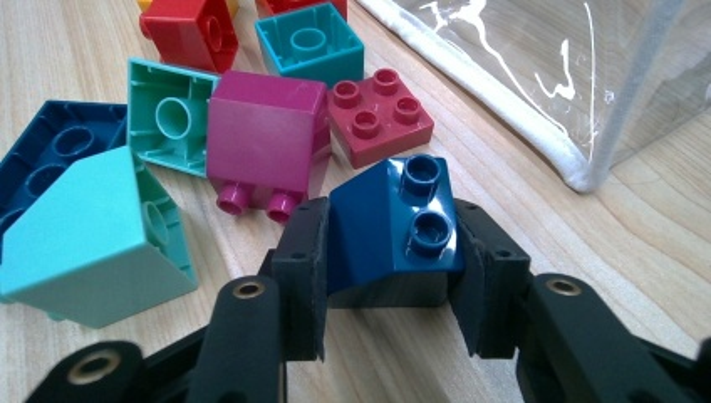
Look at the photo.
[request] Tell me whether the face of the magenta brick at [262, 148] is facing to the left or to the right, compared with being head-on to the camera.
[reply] left
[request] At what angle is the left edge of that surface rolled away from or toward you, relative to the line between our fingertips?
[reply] away by 8 deg
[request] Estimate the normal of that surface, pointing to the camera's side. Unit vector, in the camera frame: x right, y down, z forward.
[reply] x=-0.14, y=0.25, z=-0.96
